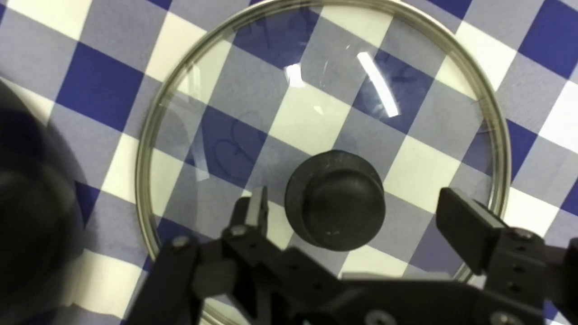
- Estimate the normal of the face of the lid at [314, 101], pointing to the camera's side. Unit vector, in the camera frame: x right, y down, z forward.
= [0.06, 0.17, -0.98]
